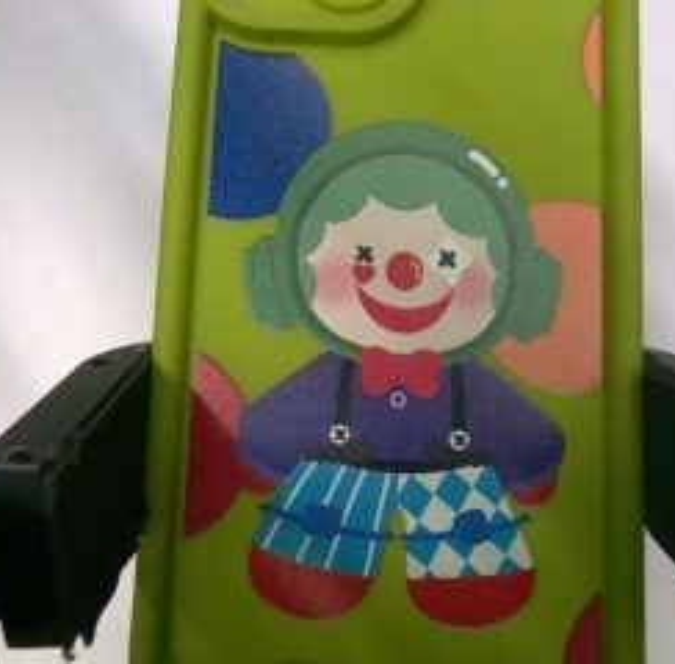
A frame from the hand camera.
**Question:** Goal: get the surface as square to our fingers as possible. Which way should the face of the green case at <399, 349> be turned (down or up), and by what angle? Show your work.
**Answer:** Normal (right, down, forward): x=0.00, y=-0.11, z=-0.99
Fingers: x=-0.02, y=-0.31, z=0.95
Result: turn it 24 degrees down

